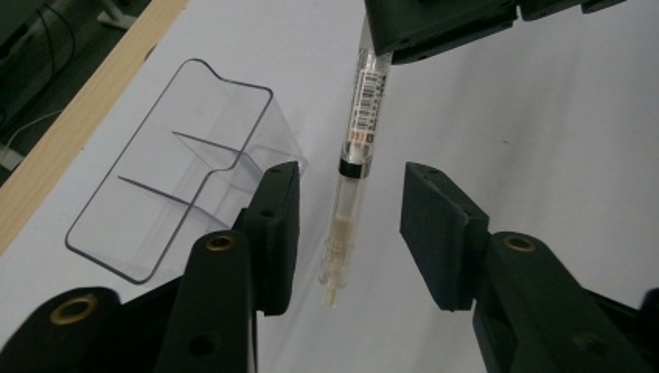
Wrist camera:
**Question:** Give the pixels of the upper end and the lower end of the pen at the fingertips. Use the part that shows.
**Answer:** (x=380, y=18) and (x=330, y=303)

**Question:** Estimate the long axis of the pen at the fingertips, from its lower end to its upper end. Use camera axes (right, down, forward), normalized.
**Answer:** x=0.16, y=-0.97, z=-0.20

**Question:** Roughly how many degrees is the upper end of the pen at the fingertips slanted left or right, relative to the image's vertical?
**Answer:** right by 10°

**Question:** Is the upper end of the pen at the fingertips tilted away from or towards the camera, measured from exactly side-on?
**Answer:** towards

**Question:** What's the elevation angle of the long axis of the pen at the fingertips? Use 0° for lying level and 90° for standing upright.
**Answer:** 33°

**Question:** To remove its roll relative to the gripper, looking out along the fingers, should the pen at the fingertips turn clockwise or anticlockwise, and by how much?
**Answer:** turn it anticlockwise by 9°

